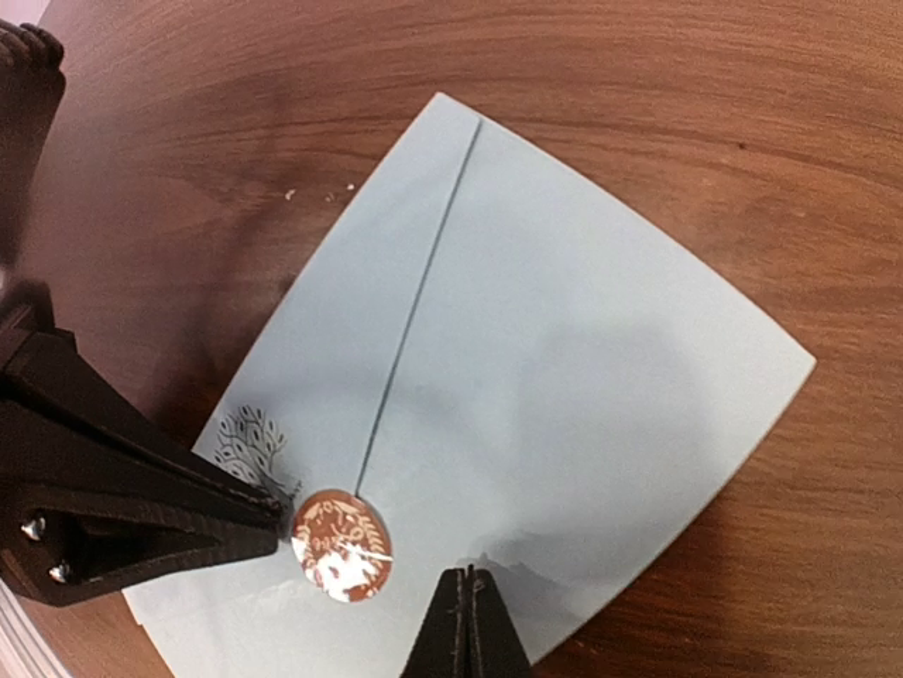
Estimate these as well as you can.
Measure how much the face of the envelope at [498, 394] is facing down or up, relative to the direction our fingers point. Up by 31 deg
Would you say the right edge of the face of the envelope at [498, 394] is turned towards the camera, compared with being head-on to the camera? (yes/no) Yes
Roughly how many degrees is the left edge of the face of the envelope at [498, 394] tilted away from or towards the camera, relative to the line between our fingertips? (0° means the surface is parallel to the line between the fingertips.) Away from the camera by 19 deg
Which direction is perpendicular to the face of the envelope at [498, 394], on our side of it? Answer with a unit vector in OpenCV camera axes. x=-0.36, y=-0.11, z=-0.93
